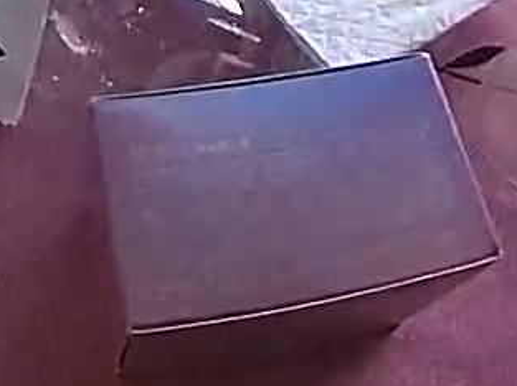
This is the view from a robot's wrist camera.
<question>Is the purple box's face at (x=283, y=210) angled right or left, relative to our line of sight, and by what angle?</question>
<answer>11° right</answer>
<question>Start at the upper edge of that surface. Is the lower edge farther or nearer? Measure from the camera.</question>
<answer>nearer</answer>
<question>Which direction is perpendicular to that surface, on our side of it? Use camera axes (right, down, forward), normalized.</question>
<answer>(0.16, -0.29, -0.94)</answer>
